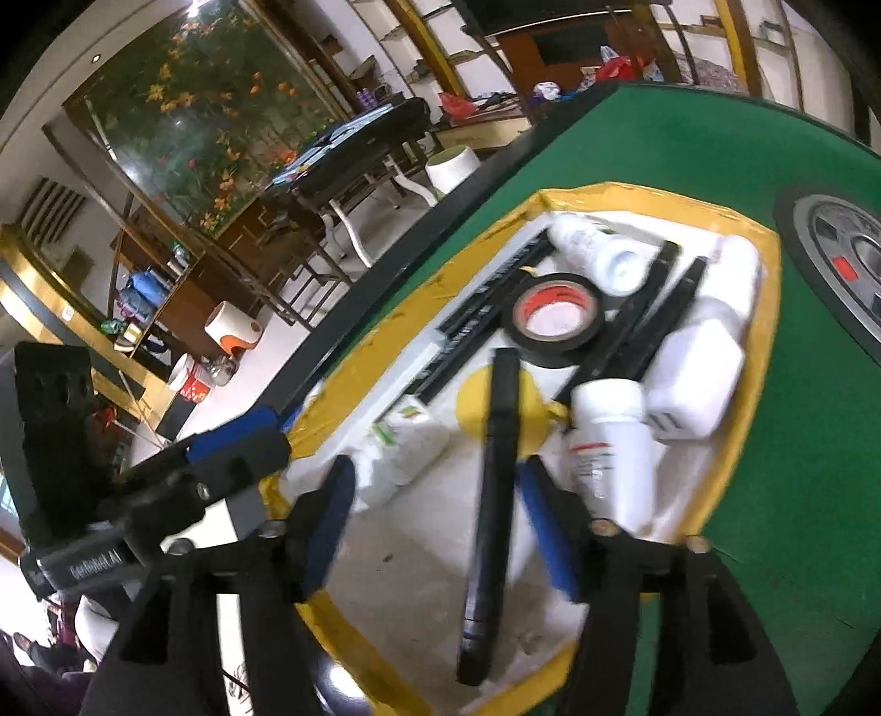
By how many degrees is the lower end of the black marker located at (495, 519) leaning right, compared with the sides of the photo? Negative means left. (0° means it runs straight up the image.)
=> -6
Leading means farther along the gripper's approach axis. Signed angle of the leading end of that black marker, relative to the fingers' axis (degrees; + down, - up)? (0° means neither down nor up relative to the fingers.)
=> -53
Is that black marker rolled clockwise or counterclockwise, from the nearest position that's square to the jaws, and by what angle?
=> 7 degrees clockwise
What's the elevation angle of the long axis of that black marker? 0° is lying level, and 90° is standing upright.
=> 10 degrees
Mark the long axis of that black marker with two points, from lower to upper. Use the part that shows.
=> (472, 686) and (505, 347)
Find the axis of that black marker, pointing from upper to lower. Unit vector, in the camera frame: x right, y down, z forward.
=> x=-0.10, y=0.91, z=-0.41
